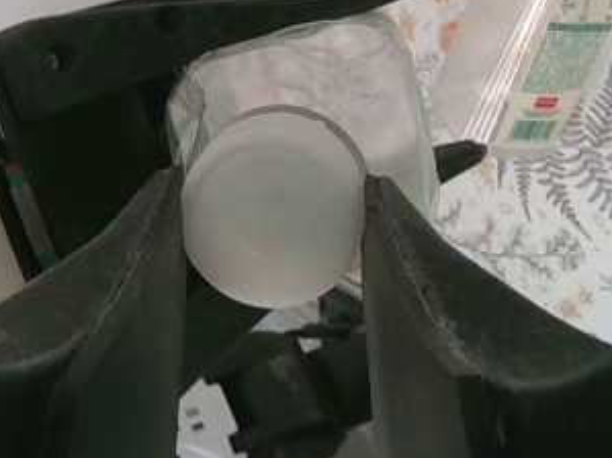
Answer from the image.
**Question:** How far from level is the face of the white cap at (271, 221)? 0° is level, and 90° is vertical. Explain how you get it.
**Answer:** Normal (right, down, forward): x=0.00, y=0.34, z=-0.94
Up: x=-0.86, y=0.24, z=-0.45
Result: 60 degrees

